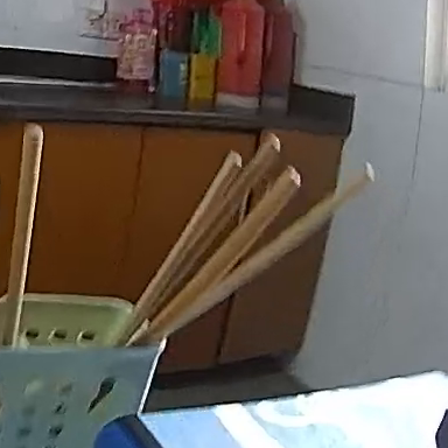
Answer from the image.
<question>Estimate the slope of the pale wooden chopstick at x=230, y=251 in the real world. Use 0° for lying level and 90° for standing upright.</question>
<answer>58°</answer>
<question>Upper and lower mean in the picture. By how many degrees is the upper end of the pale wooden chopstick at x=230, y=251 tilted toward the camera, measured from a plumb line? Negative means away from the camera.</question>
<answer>-2</answer>
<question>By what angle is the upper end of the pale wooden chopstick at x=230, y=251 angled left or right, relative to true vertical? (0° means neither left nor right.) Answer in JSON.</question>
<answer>{"direction": "right", "degrees": 32}</answer>
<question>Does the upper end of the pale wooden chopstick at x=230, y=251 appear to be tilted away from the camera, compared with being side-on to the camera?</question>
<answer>No</answer>
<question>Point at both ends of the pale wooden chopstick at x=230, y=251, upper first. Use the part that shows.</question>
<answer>x=298, y=172 and x=158, y=327</answer>
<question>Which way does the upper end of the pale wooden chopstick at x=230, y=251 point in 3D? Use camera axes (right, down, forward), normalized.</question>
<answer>(0.68, -0.72, -0.15)</answer>
